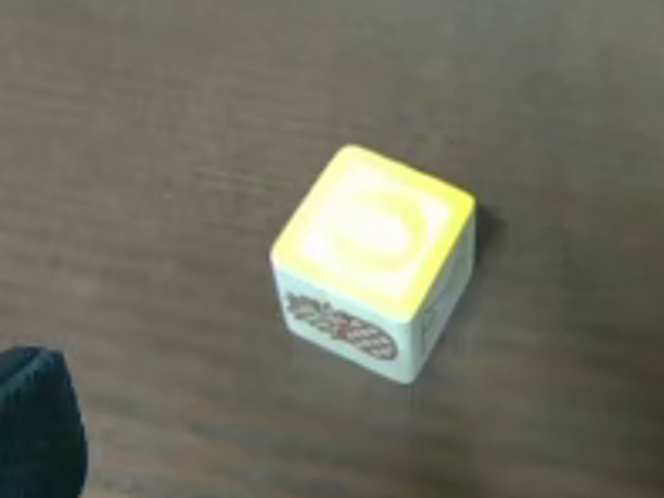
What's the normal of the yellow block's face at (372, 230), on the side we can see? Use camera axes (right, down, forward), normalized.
(-0.13, -0.45, -0.88)
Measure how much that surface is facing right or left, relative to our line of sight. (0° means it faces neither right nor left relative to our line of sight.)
7° left.
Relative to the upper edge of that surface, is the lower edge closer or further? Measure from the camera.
Closer.
